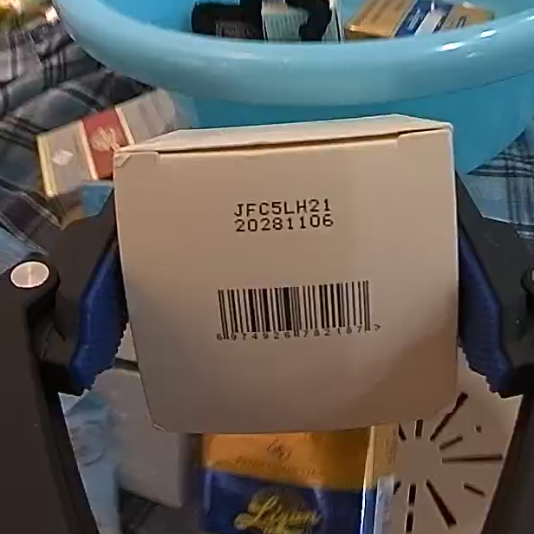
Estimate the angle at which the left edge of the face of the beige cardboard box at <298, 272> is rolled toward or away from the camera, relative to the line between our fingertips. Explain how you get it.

Normal (right, down, forward): [-0.03, 0.31, -0.95]
Line between the fingertips: [1.00, 0.01, -0.04]
Result: 0 degrees

